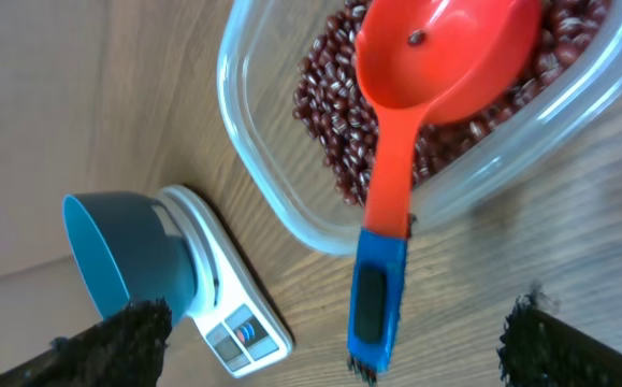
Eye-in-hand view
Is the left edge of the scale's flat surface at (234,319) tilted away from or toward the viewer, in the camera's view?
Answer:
away
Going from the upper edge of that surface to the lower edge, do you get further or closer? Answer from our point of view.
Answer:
further
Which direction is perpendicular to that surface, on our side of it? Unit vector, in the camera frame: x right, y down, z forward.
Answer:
(-0.63, 0.36, -0.69)
